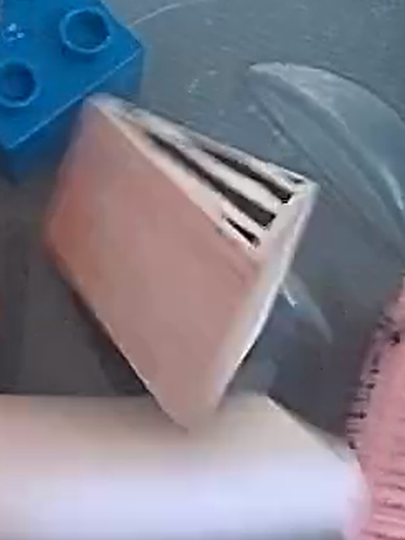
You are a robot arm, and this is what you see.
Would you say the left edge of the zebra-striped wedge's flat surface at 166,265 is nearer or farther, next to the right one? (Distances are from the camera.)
farther
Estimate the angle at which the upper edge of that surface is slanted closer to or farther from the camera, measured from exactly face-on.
3° farther from the camera
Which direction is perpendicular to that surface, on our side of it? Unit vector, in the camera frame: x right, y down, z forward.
x=-0.79, y=-0.02, z=-0.61
